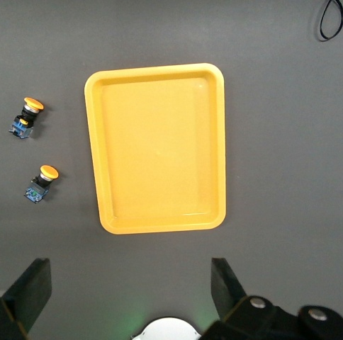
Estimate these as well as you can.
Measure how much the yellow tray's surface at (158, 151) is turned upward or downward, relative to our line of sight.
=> 10 degrees down.
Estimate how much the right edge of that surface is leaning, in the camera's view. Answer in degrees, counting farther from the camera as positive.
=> 1
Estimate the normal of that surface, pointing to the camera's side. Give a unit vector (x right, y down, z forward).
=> (0.06, 0.23, -0.97)
